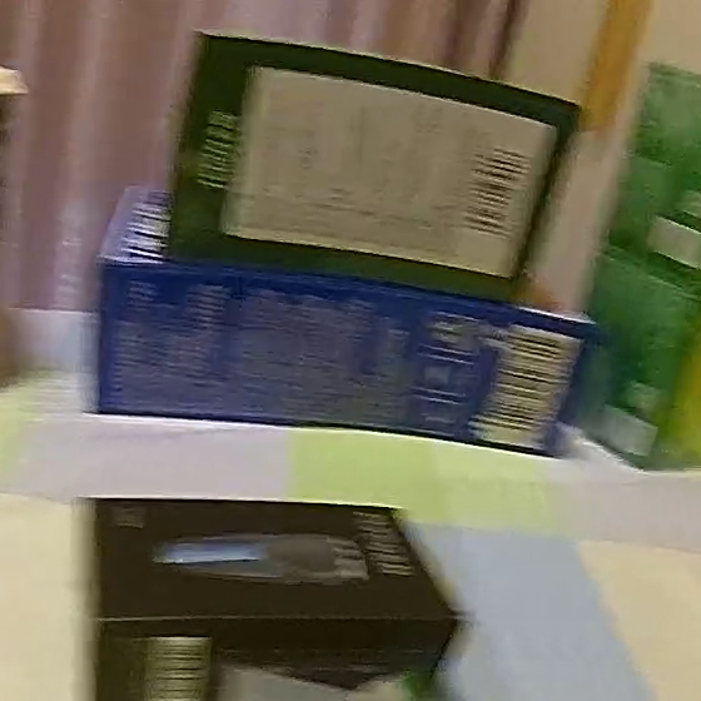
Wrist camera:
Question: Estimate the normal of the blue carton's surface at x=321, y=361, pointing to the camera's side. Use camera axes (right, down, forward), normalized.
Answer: x=0.16, y=0.33, z=-0.93

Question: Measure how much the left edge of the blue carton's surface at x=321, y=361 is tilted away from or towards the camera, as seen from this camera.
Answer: 8° towards.

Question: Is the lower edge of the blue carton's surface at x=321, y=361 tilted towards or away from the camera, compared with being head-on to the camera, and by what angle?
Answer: 20° away.

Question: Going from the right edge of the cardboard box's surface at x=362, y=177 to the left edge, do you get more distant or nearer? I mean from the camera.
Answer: Nearer.

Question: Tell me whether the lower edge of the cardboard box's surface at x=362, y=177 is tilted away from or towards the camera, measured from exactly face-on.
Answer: Away.

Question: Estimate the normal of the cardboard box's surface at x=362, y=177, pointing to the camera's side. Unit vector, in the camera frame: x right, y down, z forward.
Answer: x=0.15, y=0.36, z=-0.92

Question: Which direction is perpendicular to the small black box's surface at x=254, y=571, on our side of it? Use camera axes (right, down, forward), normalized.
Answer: x=0.20, y=-0.91, z=-0.35

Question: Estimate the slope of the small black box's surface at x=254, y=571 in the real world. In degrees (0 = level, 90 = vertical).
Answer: 2°.

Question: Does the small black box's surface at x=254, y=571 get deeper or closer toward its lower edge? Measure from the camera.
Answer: Closer.

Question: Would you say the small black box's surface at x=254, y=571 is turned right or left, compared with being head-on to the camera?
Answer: Right.

